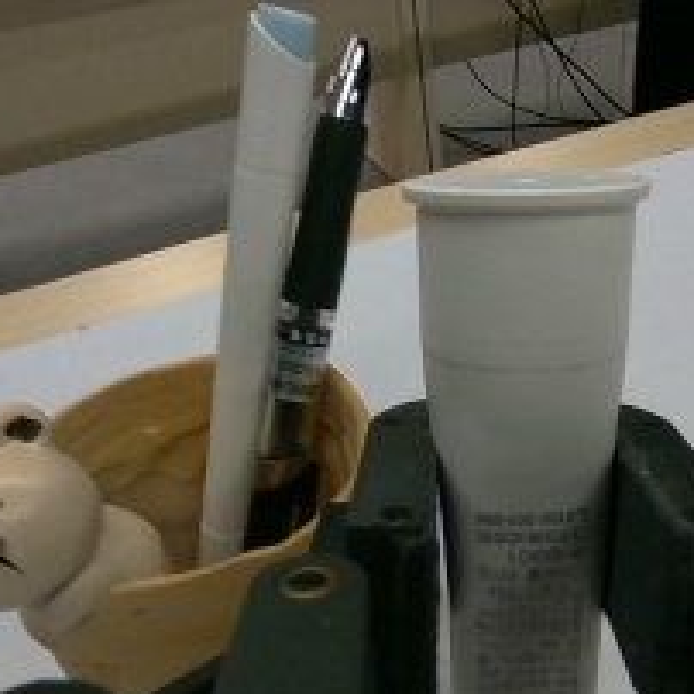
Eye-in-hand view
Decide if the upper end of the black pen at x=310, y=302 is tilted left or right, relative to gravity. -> Right.
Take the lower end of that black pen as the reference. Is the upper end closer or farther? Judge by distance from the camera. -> Closer.
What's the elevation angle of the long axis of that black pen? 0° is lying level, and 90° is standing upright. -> 60°.
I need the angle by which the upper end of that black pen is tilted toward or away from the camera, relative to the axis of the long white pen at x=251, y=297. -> 0°.
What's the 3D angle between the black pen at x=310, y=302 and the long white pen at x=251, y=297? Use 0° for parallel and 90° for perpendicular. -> 1°.
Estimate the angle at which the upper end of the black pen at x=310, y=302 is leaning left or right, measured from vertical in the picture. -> Right by 10°.
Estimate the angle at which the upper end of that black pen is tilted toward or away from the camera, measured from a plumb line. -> Away from the camera by 19°.
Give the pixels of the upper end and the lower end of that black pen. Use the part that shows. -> x=357, y=38 and x=267, y=550
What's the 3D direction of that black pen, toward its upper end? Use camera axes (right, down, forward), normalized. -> x=0.19, y=-0.95, z=-0.25
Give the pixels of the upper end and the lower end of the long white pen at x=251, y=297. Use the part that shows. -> x=287, y=10 and x=218, y=562
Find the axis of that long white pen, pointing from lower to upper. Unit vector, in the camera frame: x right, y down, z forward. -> x=0.17, y=-0.95, z=-0.26
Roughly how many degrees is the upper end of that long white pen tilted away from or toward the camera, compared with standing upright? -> Away from the camera by 16°.
